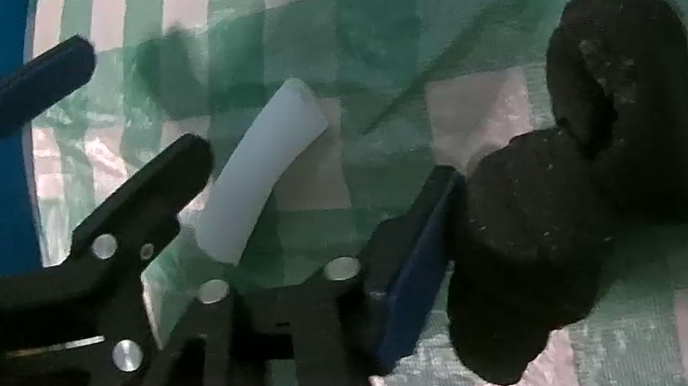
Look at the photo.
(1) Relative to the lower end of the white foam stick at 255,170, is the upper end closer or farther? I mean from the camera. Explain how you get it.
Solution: Ends: upper 310,88; lower 208,254
Axis, lower to upper (right, down, forward): [0.56, -0.73, -0.40]
Result: closer
